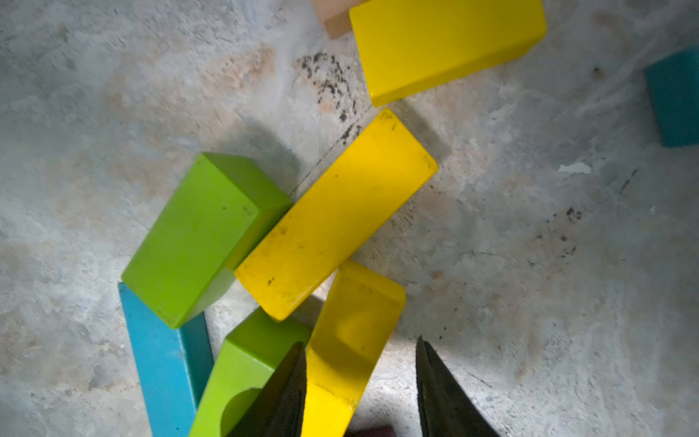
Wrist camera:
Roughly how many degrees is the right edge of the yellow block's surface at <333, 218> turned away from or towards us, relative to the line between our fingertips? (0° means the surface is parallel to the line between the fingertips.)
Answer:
6 degrees towards us.
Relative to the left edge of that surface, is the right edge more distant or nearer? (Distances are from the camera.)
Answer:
Nearer.
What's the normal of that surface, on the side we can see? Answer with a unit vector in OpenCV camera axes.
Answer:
(-0.13, 0.15, -0.98)
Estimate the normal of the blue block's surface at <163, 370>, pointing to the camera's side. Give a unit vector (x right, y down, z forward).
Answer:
(-0.17, 0.14, -0.98)
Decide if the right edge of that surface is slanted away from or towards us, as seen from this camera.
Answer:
Towards us.
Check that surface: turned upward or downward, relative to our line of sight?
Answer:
Downward.
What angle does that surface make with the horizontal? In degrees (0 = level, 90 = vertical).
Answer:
1 degree.
